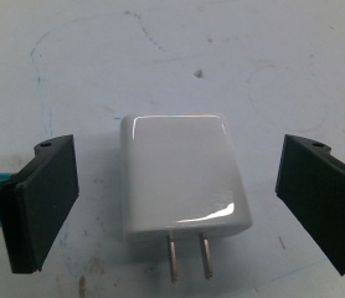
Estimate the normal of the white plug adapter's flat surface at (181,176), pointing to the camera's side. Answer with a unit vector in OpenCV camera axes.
x=0.17, y=-0.47, z=-0.87
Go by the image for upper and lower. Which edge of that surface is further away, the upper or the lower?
the upper edge
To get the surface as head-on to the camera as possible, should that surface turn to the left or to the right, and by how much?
turn it to the left by 13°
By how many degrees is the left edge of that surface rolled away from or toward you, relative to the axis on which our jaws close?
toward me by 7°
